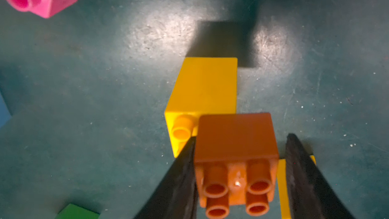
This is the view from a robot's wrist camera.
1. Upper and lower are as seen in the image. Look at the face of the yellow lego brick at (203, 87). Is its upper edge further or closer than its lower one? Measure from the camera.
Further.
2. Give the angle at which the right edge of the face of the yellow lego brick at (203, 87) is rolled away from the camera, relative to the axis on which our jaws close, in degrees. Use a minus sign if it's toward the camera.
3
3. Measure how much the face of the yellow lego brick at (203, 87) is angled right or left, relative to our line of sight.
Left by 3 deg.
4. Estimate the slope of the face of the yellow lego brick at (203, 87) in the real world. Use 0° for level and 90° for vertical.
88 deg.
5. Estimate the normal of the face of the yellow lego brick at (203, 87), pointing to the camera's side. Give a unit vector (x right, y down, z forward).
[-0.06, -0.64, -0.77]
